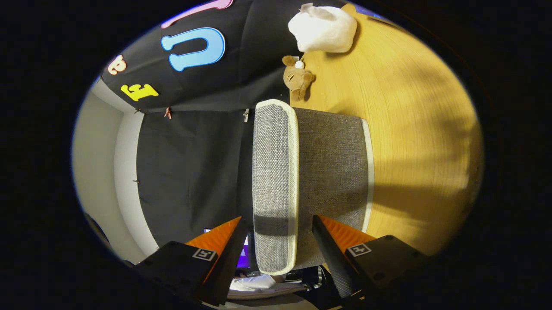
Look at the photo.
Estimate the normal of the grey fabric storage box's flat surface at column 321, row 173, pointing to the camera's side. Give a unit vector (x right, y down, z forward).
(0.26, -0.12, -0.96)
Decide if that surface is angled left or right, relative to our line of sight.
Right
